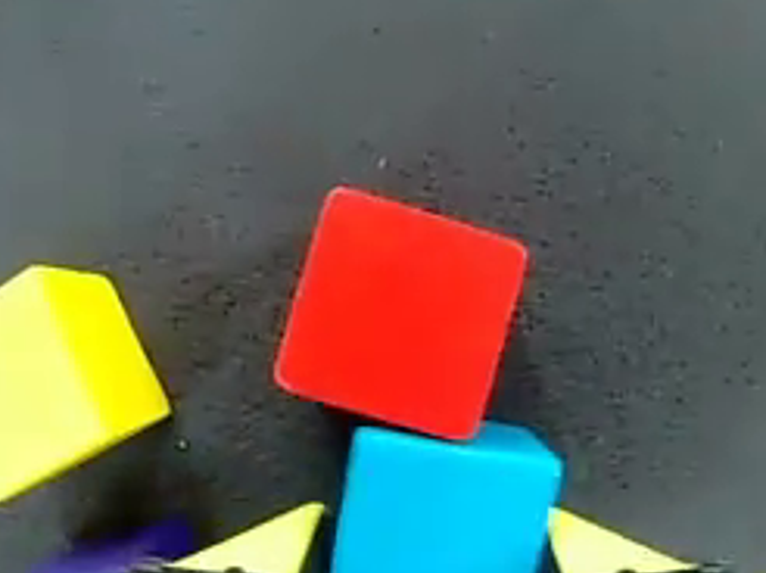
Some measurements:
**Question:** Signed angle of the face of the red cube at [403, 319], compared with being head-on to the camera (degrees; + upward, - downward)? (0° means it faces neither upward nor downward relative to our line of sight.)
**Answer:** 0

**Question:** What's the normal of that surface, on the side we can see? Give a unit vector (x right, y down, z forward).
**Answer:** [-0.01, -0.06, -1.00]

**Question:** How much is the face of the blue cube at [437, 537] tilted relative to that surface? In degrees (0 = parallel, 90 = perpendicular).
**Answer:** 3 degrees

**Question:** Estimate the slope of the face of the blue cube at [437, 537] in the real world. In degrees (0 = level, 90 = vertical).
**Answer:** 3 degrees

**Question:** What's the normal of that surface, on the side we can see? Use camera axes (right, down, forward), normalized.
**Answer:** [-0.04, -0.01, -1.00]

